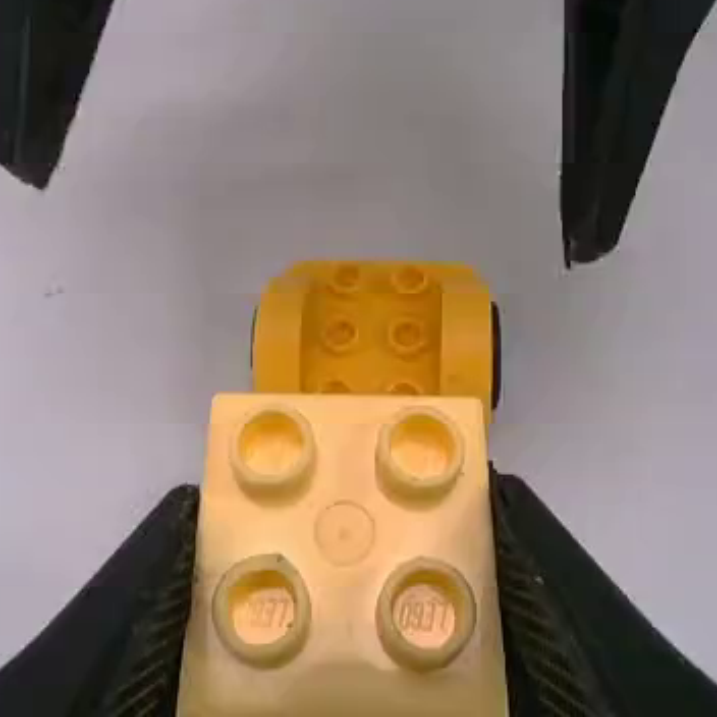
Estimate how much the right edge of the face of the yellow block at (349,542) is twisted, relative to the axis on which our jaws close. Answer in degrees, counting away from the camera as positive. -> 1
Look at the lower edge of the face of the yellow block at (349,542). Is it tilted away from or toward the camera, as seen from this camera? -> toward
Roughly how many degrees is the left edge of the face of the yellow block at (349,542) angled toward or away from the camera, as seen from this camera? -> toward by 1°
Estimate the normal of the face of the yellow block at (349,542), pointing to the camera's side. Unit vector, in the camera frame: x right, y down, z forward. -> (0.03, -0.40, -0.91)
